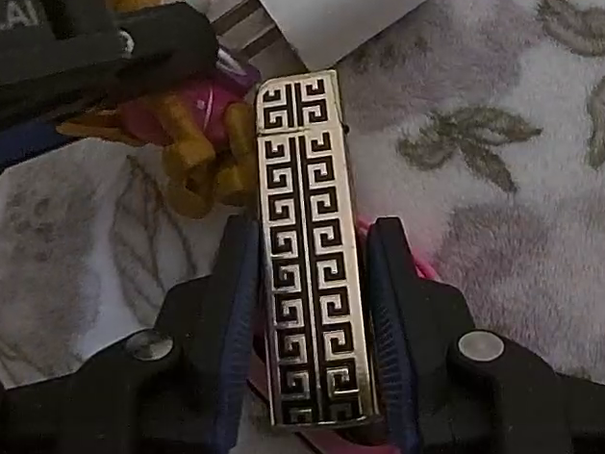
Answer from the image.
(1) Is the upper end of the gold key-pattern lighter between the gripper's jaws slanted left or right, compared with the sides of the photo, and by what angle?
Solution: left by 4°
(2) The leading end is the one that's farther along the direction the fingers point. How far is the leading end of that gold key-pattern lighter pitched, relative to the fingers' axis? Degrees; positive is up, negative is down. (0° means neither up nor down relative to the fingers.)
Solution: 38
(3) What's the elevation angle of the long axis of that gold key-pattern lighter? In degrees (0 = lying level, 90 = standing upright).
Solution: 10°
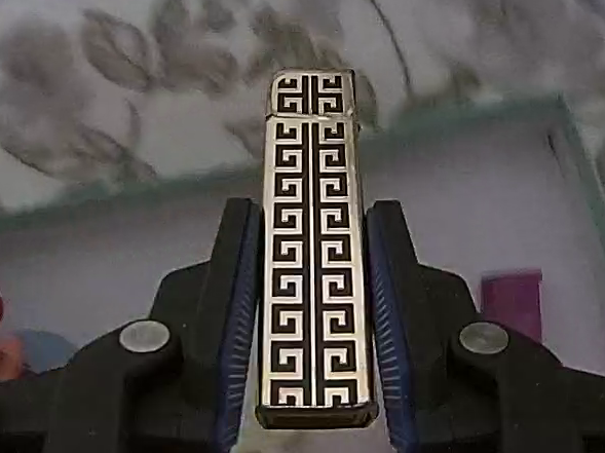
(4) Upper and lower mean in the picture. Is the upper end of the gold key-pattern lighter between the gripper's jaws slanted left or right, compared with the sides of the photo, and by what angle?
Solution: left by 2°
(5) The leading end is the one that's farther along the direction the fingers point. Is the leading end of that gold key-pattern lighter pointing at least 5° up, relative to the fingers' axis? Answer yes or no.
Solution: yes
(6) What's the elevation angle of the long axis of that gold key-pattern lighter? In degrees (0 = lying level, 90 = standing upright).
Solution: 18°
